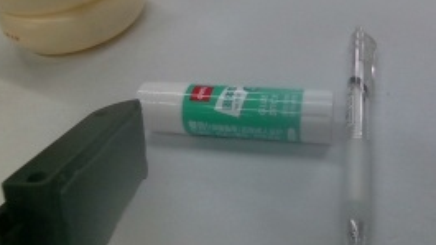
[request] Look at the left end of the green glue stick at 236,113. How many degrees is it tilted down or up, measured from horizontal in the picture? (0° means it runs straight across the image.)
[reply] 4° up.
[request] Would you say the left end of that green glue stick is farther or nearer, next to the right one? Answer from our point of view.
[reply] Farther.
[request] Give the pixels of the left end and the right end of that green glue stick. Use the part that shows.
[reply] 136,106 and 332,119
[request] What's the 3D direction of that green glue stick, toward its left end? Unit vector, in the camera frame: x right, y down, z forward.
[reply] [-0.94, -0.07, 0.33]
